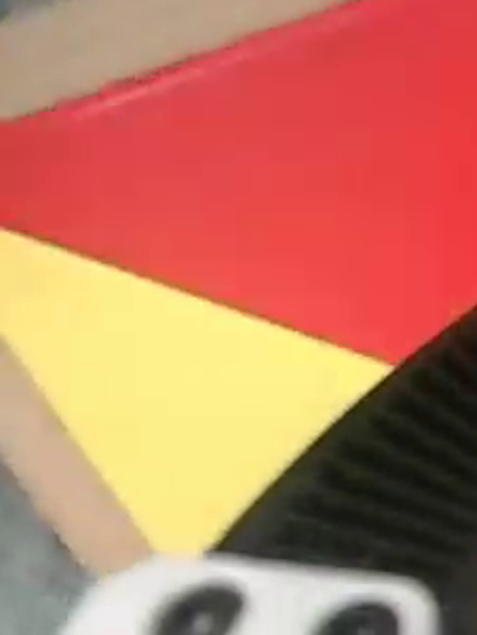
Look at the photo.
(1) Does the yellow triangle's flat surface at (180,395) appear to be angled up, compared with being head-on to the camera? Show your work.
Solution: Normal (right, down, forward): (-0.29, 0.51, -0.81)
Result: No
